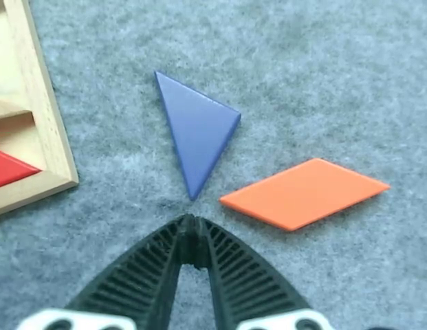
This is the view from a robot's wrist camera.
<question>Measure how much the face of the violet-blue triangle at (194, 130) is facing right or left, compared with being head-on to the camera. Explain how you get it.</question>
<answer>Normal (right, down, forward): x=-0.02, y=-0.23, z=-0.97
Result: left by 5°</answer>
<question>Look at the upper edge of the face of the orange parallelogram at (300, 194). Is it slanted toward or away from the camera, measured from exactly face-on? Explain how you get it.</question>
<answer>Normal (right, down, forward): x=-0.03, y=-0.25, z=-0.97
Result: away from the camera</answer>
